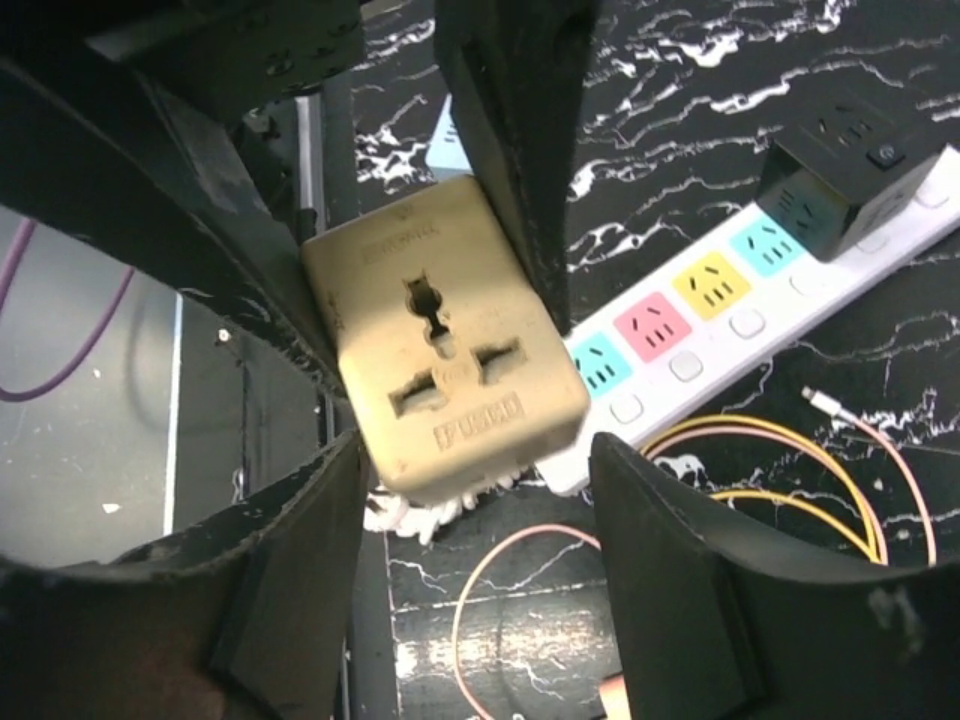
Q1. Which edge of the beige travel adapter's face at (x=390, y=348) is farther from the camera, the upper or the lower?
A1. the upper edge

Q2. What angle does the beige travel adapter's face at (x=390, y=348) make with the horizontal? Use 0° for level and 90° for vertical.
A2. 10 degrees

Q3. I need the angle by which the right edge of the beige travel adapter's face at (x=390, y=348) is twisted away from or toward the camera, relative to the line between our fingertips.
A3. toward the camera by 5 degrees

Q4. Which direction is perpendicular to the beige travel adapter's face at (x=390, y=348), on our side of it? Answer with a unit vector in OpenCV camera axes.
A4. x=-0.11, y=-0.34, z=-0.93

